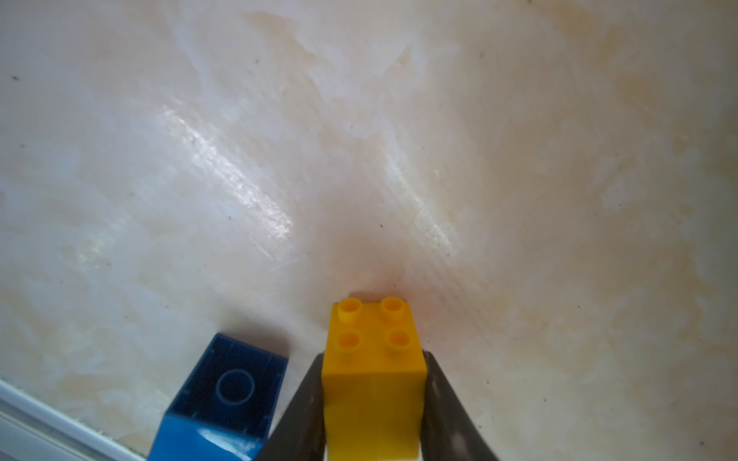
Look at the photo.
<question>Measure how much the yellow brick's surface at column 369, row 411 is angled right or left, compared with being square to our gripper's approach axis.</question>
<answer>right by 3 degrees</answer>
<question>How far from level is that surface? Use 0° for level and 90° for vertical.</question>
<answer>6 degrees</answer>
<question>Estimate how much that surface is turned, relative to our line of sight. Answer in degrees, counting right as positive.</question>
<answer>4</answer>
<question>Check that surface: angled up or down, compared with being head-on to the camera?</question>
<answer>down</answer>
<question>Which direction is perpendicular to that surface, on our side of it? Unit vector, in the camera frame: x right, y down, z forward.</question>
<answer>(0.05, 0.27, -0.96)</answer>
